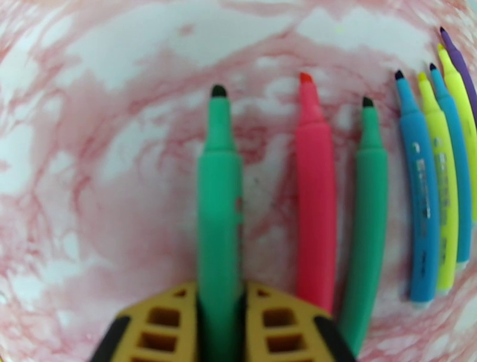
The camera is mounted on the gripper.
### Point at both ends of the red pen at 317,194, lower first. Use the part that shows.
312,314 and 304,72

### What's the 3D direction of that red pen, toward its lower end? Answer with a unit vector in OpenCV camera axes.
x=0.01, y=0.99, z=-0.11

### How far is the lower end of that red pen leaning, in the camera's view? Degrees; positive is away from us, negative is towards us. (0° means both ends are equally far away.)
-3

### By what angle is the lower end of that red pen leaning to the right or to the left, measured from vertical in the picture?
2 degrees to the right.

